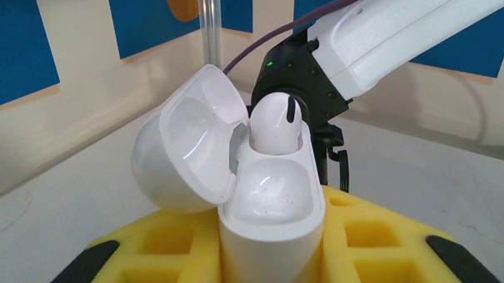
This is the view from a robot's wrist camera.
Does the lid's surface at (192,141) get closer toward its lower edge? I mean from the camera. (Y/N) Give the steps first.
Normal (right, down, forward): x=0.77, y=-0.53, z=-0.35
Result: Y
